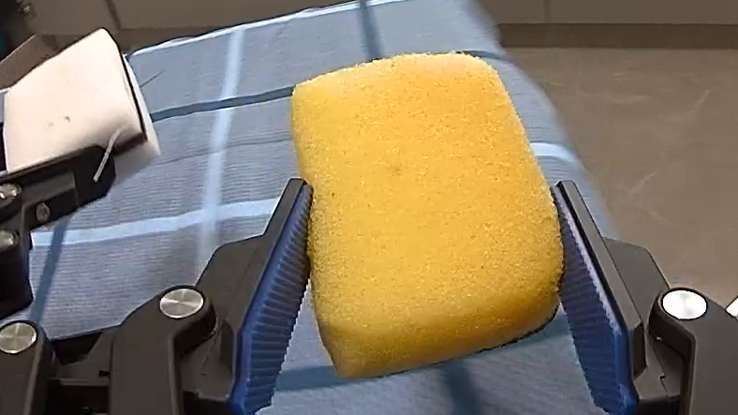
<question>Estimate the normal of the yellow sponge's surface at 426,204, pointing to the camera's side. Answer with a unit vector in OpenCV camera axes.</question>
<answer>x=-0.19, y=-0.43, z=-0.88</answer>
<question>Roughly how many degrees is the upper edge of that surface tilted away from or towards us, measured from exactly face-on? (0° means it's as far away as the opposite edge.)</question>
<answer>Away from us by 26 degrees.</answer>
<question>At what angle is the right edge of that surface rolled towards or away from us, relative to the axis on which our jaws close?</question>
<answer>Towards us by 6 degrees.</answer>
